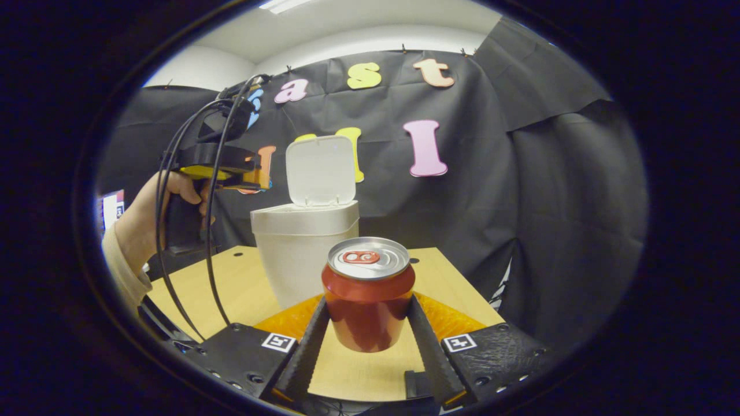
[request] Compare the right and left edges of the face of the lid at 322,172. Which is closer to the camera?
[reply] Right
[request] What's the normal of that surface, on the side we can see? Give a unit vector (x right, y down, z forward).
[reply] x=-0.08, y=0.18, z=-0.98
